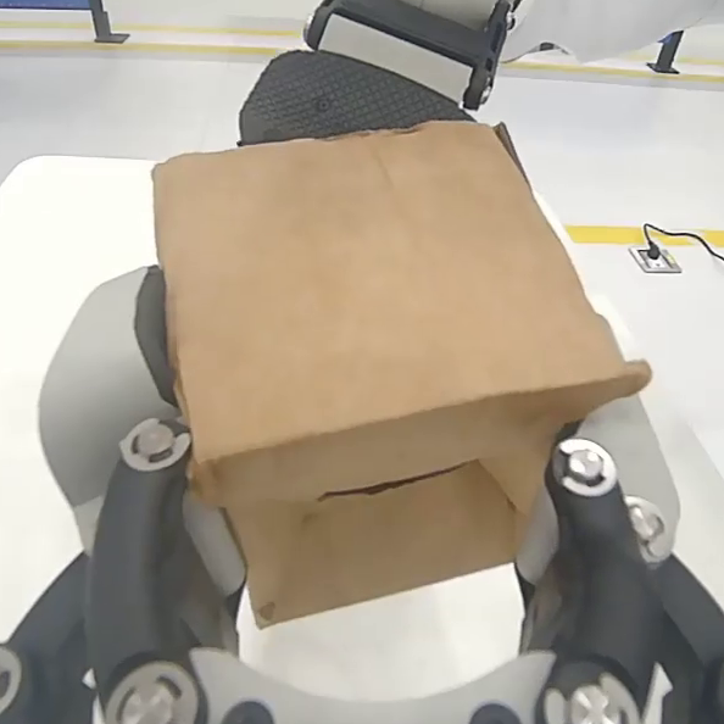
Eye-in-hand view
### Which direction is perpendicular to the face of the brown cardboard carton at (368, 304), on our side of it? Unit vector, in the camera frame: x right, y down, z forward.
(0.01, -0.51, -0.86)

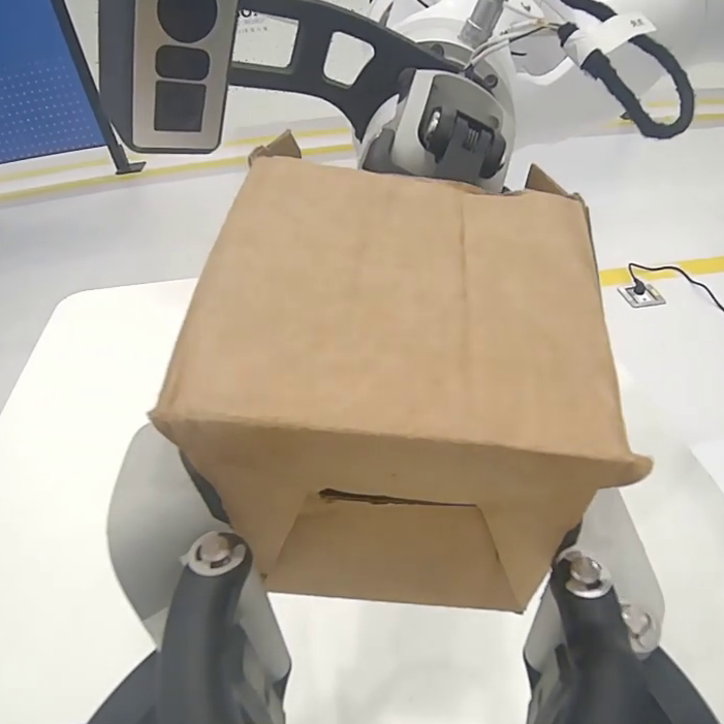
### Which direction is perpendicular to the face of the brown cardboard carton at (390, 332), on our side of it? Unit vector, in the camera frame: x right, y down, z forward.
(0.03, -0.63, -0.78)

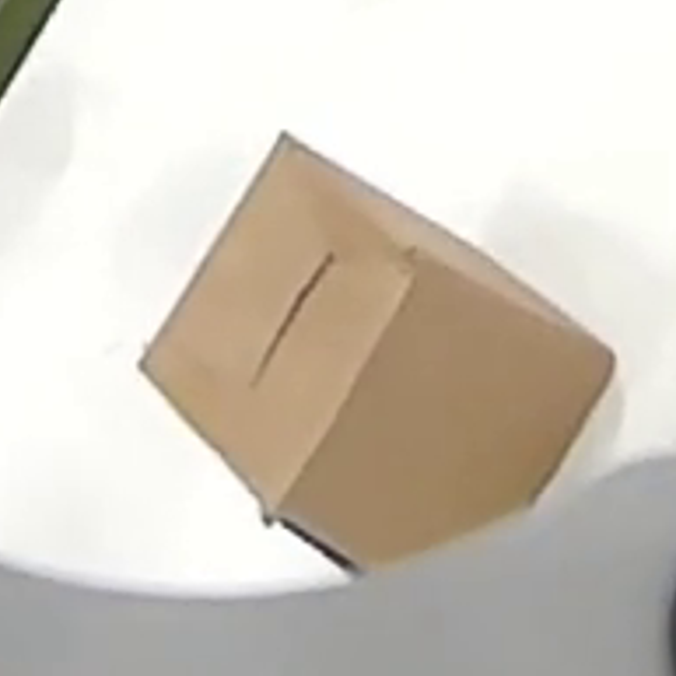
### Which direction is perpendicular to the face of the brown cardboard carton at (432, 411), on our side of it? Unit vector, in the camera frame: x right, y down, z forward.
(0.34, 0.39, -0.85)

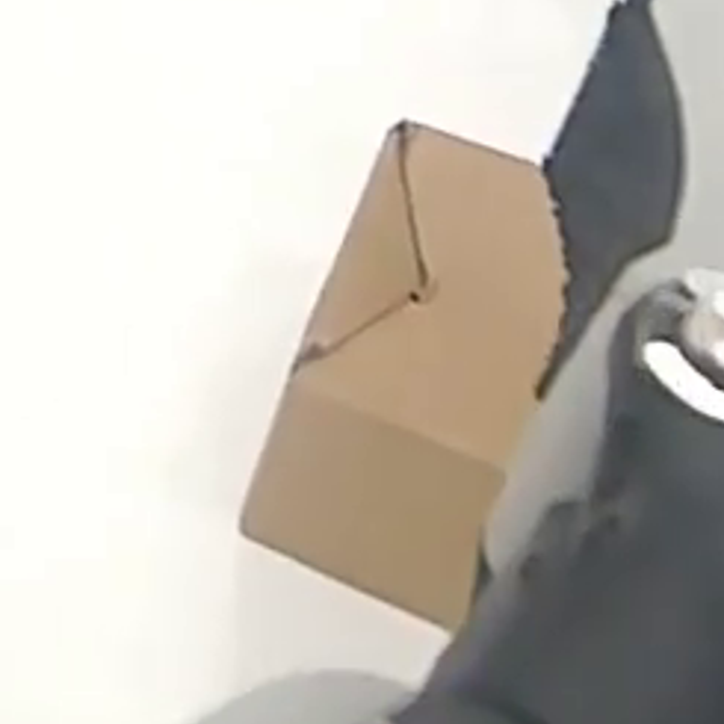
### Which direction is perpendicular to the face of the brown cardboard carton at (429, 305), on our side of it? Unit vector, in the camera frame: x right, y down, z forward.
(0.12, -0.49, -0.87)

